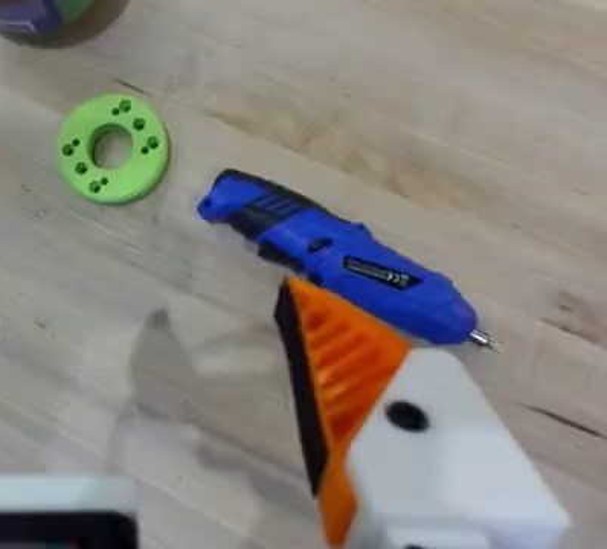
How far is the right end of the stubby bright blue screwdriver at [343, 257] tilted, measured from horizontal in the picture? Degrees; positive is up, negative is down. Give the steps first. Ends: right [498, 347]; left [213, 181]
Result: -30
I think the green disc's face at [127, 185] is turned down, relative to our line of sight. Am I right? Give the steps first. Normal (right, down, forward): x=0.13, y=-0.07, z=-0.99
Result: no
